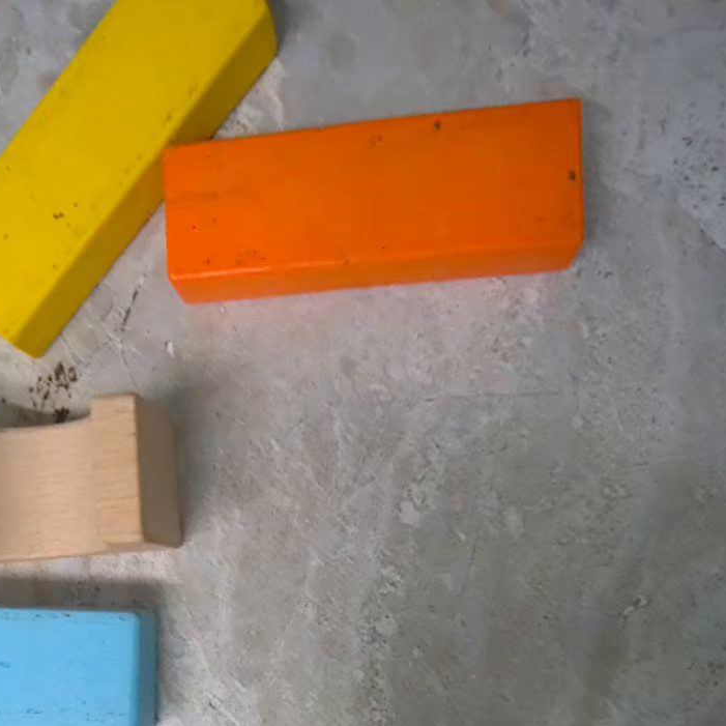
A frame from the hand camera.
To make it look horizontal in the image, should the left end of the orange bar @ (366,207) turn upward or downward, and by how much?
turn it upward by 6 degrees

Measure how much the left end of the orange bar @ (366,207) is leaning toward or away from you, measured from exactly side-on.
toward me by 3 degrees

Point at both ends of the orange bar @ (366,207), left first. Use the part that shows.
(164,230) and (589,183)

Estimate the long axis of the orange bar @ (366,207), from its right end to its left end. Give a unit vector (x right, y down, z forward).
[-1.00, 0.05, -0.04]

